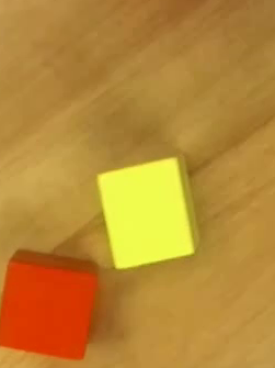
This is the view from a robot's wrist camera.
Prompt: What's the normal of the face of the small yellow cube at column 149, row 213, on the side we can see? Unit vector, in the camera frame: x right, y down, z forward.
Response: (0.04, 0.05, -1.00)

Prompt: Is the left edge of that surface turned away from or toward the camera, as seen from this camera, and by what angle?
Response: toward by 3°

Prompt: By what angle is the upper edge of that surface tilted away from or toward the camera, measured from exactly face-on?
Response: toward by 5°

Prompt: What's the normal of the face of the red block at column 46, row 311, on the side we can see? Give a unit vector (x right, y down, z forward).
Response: (0.06, 0.03, -1.00)

